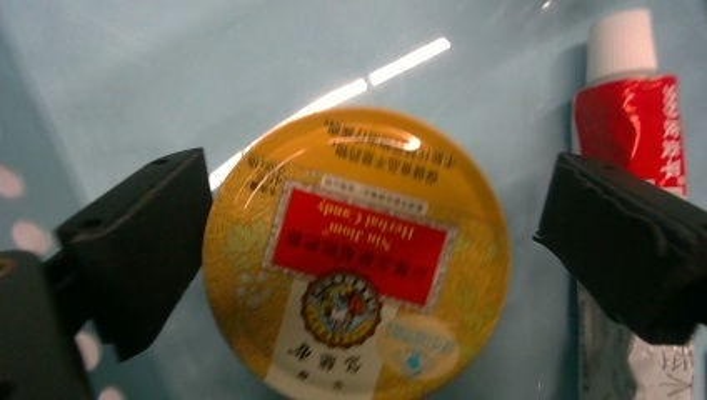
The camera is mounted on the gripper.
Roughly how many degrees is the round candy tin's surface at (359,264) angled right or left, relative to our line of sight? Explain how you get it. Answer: Normal (right, down, forward): (0.00, 0.00, -1.00)
Result: right by 1 degree
